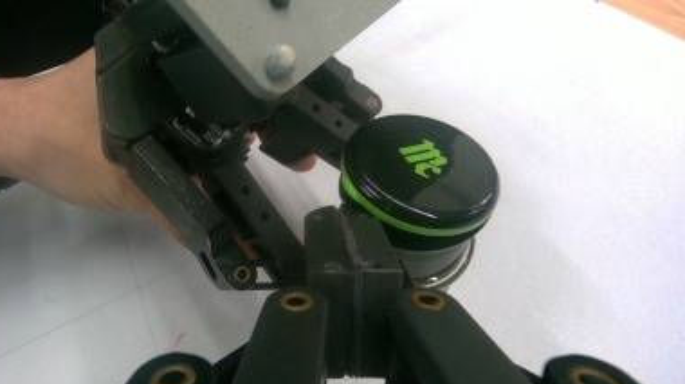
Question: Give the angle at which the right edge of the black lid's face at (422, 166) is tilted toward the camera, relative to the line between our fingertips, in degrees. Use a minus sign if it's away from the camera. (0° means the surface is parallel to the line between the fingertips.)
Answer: 3

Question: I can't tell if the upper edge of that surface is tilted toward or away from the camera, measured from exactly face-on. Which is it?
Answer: away from the camera

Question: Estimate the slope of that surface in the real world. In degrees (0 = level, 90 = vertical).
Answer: 7 deg

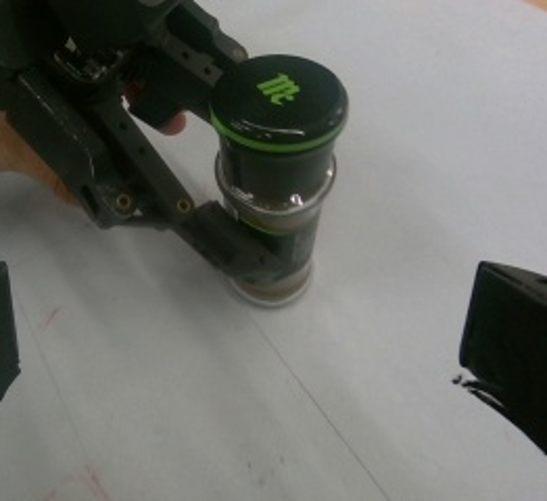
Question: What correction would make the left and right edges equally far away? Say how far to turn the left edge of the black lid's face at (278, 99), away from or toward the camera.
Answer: turn it 5 deg away from the camera

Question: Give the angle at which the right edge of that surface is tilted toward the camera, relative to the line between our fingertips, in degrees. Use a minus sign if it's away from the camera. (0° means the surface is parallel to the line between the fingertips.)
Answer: 5

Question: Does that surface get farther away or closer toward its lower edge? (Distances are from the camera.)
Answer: closer

